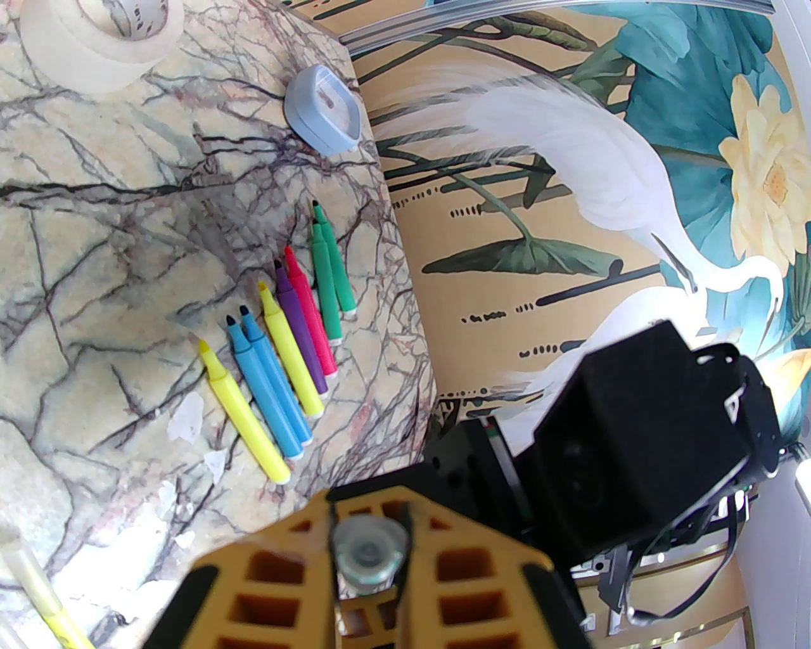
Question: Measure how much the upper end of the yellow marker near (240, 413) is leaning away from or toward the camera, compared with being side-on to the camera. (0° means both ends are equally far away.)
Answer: toward by 29 deg

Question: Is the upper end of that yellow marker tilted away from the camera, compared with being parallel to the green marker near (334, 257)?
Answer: no

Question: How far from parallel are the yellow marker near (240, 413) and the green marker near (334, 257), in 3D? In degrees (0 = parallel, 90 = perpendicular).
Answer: 13 deg

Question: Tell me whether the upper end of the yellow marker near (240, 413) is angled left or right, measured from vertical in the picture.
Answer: left

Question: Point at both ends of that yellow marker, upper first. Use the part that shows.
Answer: (199, 340) and (285, 483)

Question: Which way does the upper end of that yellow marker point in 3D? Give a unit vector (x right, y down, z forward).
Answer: x=-0.28, y=-0.85, z=-0.44

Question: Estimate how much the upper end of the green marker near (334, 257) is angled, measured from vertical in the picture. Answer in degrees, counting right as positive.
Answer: -17

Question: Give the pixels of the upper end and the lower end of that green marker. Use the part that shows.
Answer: (317, 199) and (352, 315)

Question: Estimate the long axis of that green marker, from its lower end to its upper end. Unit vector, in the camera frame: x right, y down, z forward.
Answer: x=-0.26, y=-0.94, z=-0.22

